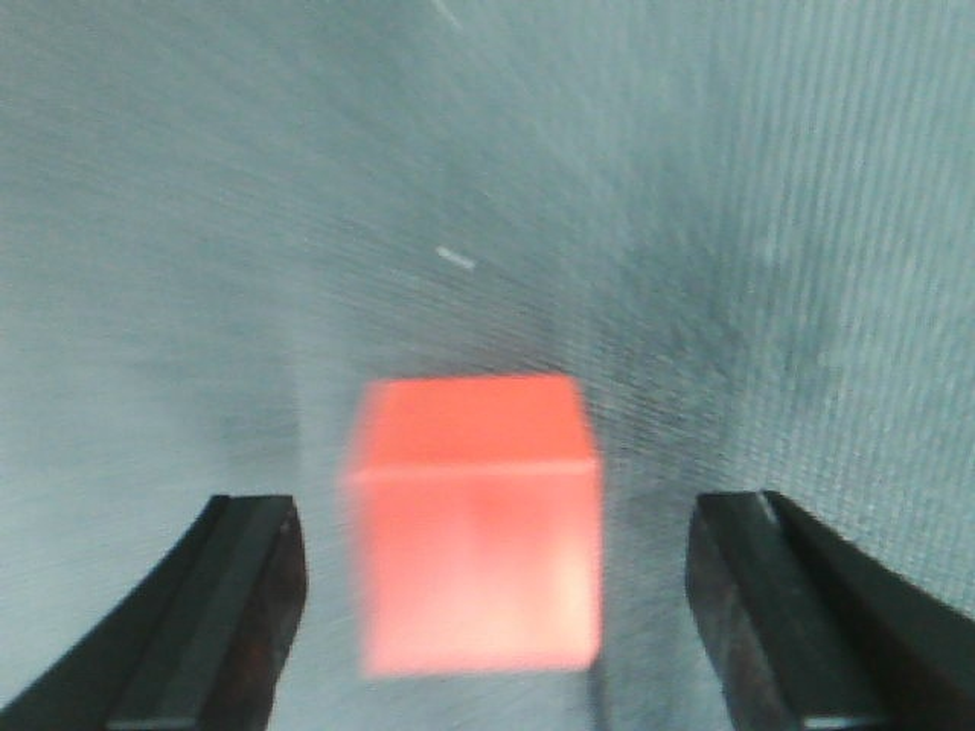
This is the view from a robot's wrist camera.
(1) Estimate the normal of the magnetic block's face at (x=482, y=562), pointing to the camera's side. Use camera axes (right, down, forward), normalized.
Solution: (0.00, 0.23, -0.97)
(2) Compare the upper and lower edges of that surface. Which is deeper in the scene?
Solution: Lower.
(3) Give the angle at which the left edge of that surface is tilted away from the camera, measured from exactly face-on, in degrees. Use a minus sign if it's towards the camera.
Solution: 0
